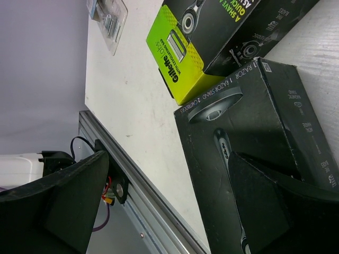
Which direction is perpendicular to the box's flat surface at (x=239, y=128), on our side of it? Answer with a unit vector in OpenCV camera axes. [-0.80, 0.08, -0.59]
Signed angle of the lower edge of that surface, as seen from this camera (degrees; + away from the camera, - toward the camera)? 6
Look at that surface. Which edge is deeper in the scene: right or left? left
